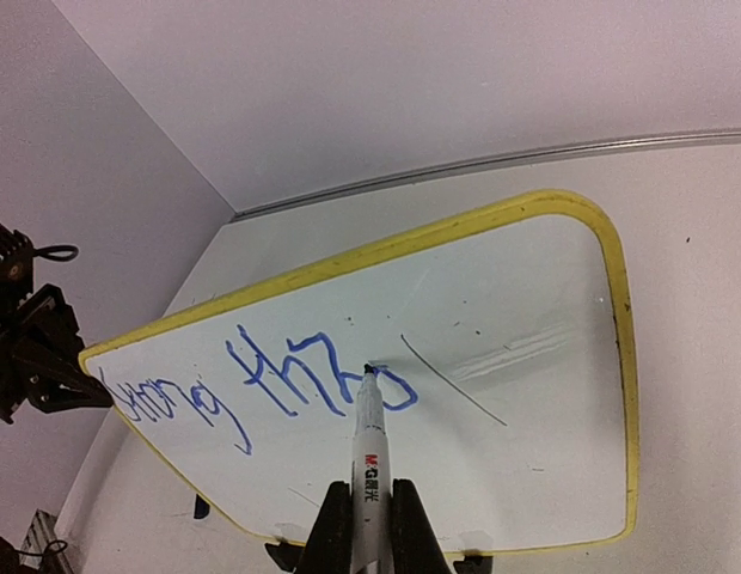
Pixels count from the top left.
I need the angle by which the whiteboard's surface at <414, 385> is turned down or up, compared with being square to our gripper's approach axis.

7 degrees down

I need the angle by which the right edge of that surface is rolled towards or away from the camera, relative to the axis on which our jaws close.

15 degrees towards the camera

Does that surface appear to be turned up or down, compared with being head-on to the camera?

down

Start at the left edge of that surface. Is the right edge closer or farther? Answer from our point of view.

closer

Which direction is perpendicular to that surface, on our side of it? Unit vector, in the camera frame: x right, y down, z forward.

x=-0.27, y=0.52, z=-0.81

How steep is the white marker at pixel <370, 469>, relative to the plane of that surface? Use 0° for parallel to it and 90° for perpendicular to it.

68 degrees

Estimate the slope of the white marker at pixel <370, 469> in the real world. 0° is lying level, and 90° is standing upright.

24 degrees

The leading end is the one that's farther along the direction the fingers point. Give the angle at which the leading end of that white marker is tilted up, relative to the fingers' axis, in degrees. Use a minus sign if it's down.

-9

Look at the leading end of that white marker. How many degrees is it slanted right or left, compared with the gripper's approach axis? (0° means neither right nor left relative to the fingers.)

1 degree left

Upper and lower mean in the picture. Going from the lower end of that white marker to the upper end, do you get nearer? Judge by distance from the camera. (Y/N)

N

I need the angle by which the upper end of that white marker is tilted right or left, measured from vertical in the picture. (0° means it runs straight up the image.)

1 degree left

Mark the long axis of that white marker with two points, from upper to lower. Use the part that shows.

<369, 365> and <372, 573>

